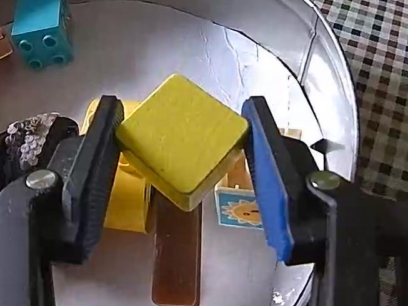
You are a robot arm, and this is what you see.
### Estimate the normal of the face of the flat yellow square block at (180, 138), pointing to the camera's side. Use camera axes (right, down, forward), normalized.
(0.00, -0.28, -0.96)

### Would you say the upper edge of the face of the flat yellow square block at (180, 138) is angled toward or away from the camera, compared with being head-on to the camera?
away

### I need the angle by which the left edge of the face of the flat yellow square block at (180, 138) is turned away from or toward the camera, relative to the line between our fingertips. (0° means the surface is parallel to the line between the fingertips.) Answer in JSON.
{"direction": "away", "degrees": 3}

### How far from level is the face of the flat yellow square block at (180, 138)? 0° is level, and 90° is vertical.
12 degrees

